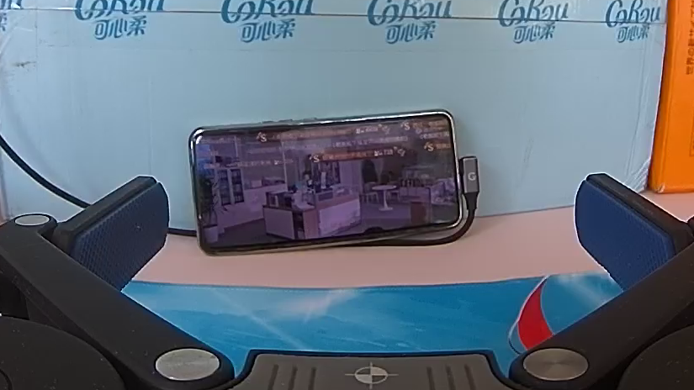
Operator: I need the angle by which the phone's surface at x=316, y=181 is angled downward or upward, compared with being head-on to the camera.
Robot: Downward by 3°.
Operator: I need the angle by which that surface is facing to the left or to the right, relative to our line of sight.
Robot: To the right by 9°.
